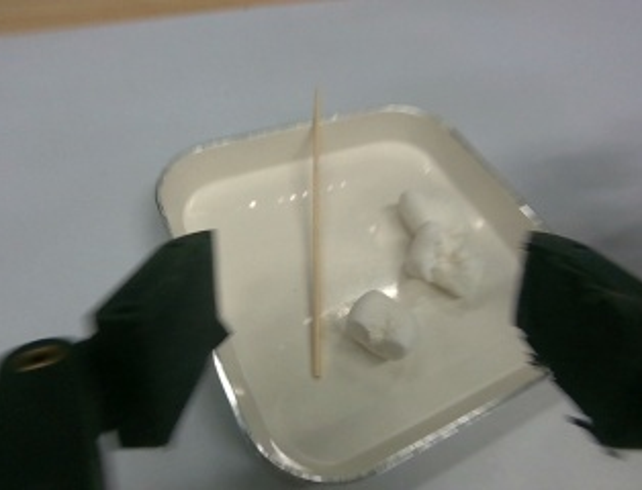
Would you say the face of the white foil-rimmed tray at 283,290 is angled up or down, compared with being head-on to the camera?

up

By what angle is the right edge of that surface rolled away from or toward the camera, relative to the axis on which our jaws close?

7 deg away

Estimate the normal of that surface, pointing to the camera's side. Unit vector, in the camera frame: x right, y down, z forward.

(0.11, -0.59, -0.80)

